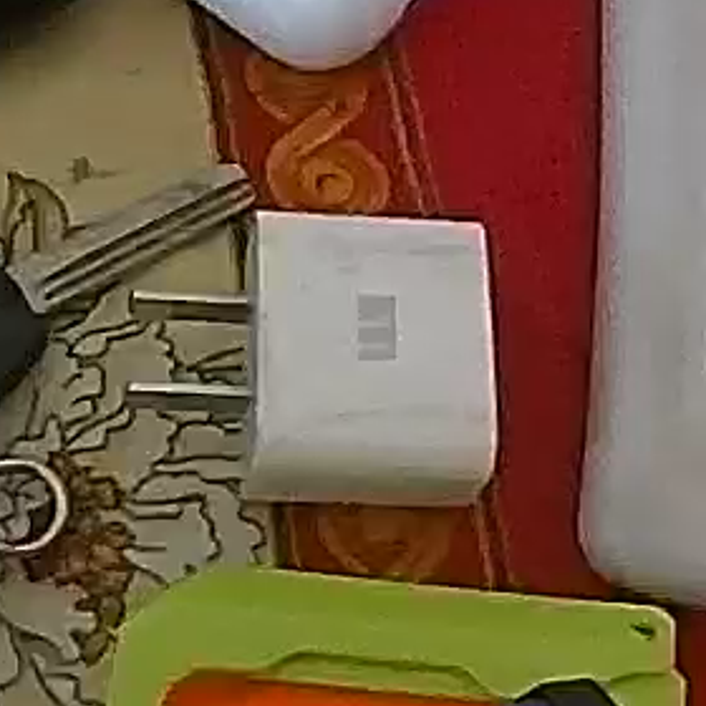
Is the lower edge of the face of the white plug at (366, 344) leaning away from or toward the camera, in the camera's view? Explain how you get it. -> Normal (right, down, forward): (0.15, -0.38, -0.91)
Result: toward
